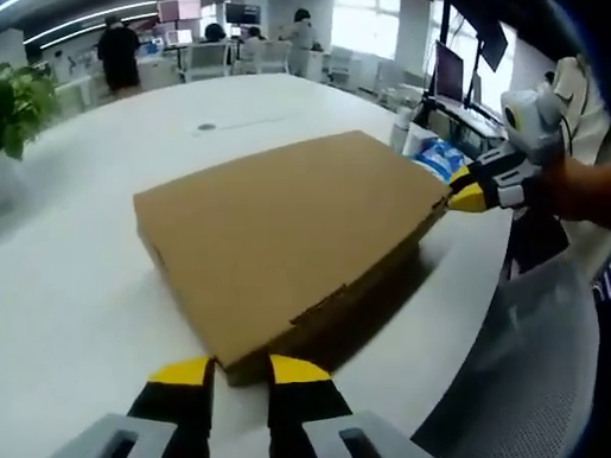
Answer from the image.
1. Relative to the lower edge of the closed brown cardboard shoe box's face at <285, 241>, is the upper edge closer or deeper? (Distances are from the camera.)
Deeper.
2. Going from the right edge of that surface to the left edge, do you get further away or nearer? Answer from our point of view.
Nearer.
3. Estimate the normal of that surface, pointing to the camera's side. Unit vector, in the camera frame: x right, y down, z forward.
[0.19, -0.70, -0.69]
